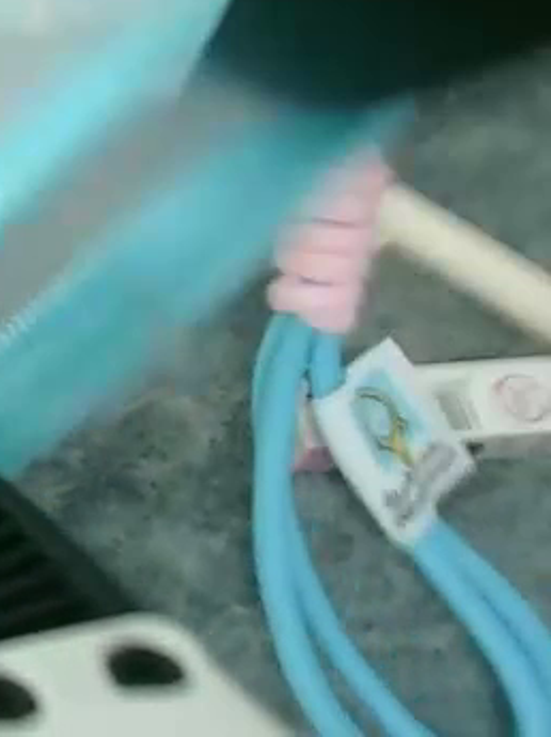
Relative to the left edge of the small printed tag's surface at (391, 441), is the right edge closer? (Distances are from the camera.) no
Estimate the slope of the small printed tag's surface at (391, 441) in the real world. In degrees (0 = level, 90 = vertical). 9 degrees
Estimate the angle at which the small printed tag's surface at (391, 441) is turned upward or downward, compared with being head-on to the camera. up by 18 degrees
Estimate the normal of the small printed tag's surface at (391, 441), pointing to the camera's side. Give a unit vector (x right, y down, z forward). x=0.30, y=-0.34, z=-0.89
